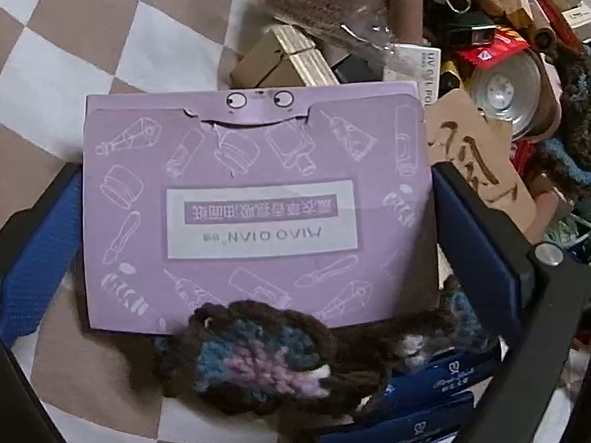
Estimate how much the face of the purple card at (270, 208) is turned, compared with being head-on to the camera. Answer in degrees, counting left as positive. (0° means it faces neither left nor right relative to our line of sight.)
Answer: -2
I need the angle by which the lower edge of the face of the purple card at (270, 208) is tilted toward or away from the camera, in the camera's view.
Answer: Toward by 1°
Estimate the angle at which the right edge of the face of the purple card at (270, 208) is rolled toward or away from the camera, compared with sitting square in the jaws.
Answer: Toward by 1°
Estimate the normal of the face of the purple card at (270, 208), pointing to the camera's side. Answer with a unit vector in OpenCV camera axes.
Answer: (0.10, 0.01, -0.99)
